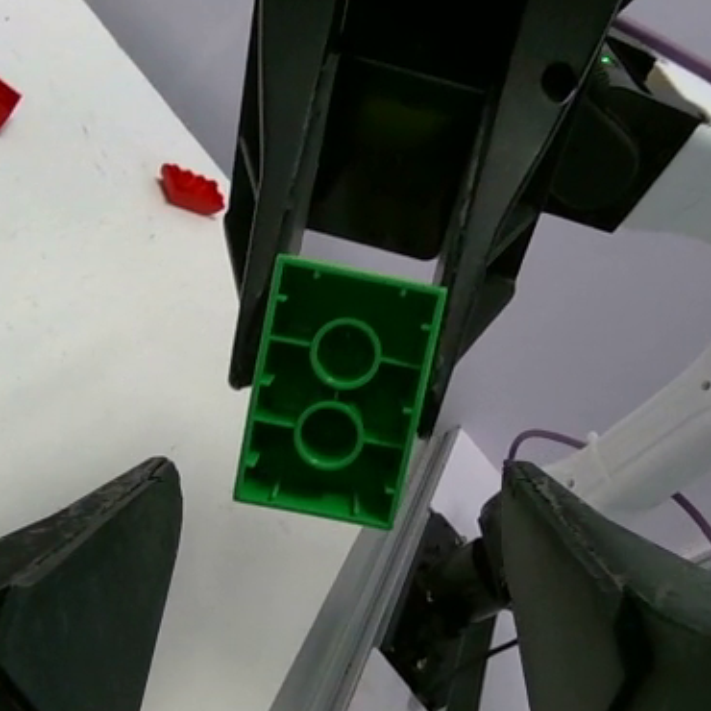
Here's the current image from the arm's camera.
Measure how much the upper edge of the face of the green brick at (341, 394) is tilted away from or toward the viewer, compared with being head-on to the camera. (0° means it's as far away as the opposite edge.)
toward by 8 degrees
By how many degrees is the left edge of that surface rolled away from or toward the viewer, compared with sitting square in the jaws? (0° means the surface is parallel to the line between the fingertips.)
0 degrees
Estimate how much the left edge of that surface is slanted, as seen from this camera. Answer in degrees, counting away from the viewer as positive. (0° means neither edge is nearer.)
2
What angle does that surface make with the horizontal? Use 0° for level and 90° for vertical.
69 degrees
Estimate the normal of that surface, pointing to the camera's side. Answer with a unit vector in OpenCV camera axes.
x=-0.02, y=0.09, z=-1.00
